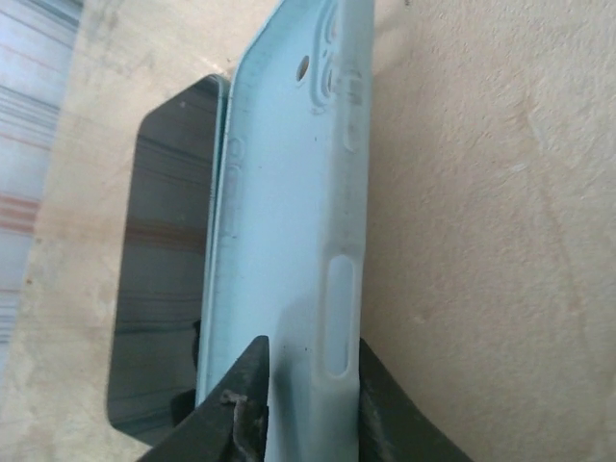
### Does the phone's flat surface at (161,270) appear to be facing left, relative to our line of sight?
Yes

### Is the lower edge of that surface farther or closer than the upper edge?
Closer

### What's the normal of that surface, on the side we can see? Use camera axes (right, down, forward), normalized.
x=-0.63, y=-0.18, z=-0.76

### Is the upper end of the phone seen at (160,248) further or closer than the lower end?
Further

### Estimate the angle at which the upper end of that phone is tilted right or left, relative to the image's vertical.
7 degrees right

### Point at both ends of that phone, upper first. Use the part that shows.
(183,66) and (137,445)

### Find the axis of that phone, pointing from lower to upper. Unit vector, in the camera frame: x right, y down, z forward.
x=0.04, y=-0.98, z=0.19

